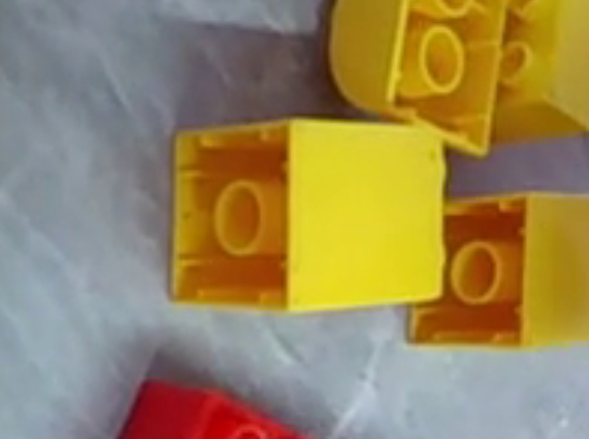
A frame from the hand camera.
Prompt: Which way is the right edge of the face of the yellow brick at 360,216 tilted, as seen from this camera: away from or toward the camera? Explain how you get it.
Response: Normal (right, down, forward): x=0.68, y=-0.01, z=-0.73
Result: Away.

